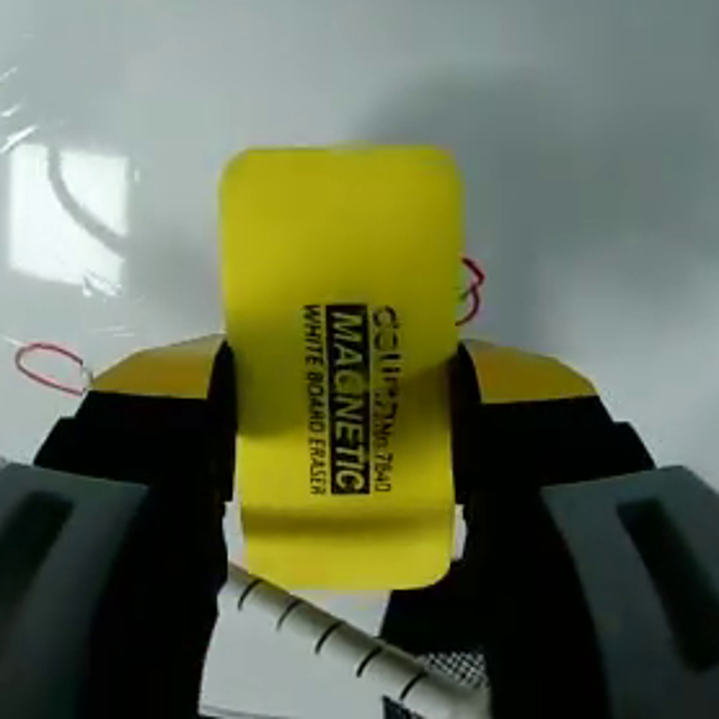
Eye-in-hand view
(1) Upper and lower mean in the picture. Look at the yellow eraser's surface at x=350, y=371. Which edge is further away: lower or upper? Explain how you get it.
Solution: Normal (right, down, forward): [0.02, 0.31, -0.95]
Result: The lower edge
